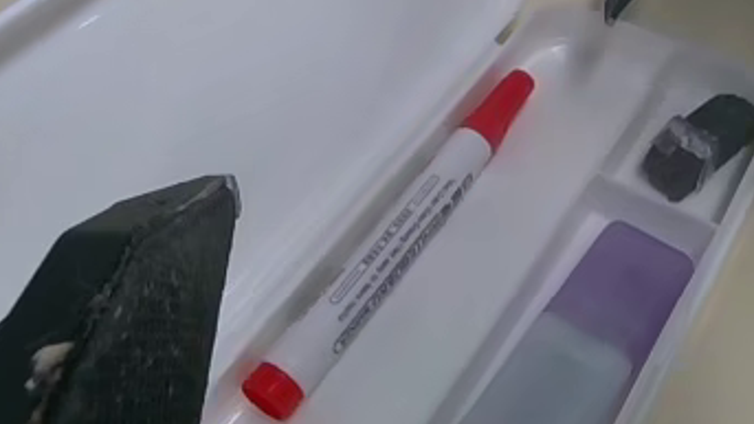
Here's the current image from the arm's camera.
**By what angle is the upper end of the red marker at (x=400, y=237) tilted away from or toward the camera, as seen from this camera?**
away by 28 deg

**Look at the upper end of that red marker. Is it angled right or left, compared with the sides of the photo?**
right

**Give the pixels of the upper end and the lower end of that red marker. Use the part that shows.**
(x=528, y=74) and (x=263, y=411)

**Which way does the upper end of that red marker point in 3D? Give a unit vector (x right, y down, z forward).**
x=0.57, y=-0.69, z=0.44

